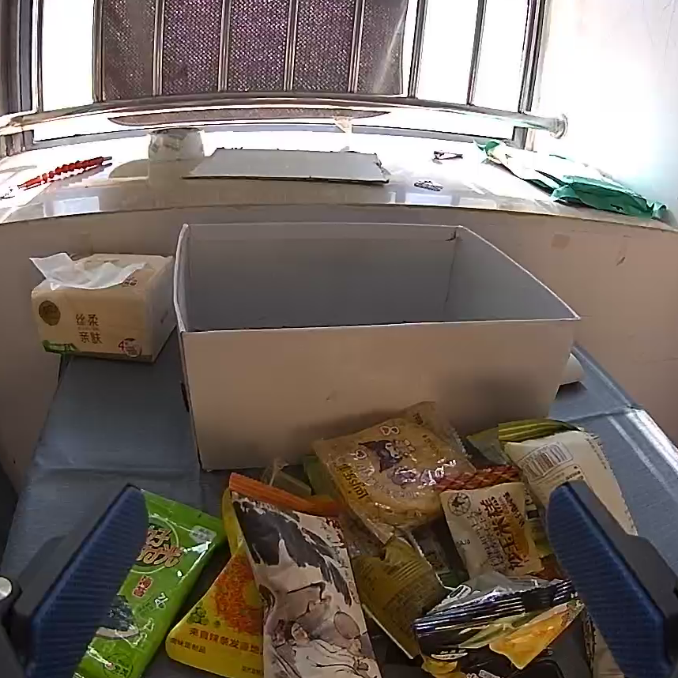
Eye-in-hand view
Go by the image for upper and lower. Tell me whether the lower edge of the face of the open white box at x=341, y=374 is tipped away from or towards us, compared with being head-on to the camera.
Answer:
Away.
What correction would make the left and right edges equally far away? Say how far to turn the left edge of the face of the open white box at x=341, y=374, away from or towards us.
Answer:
Turn it 14 deg away from us.
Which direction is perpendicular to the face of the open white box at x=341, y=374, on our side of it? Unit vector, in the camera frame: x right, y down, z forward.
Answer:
[0.20, 0.52, -0.83]
